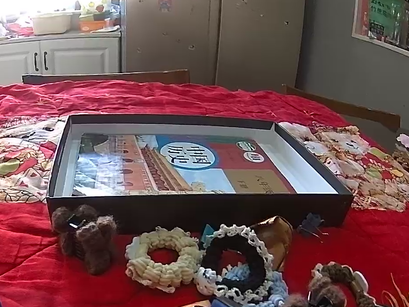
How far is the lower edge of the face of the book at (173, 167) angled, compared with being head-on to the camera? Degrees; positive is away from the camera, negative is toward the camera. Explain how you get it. Normal (right, down, forward): x=0.15, y=-0.89, z=-0.43
Result: -61
